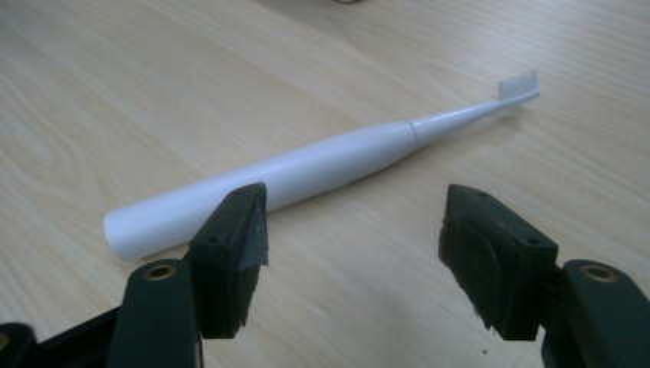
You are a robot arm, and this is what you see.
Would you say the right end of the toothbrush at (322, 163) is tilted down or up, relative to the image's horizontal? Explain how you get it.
Ends: right (543, 92); left (104, 233)
Result: up
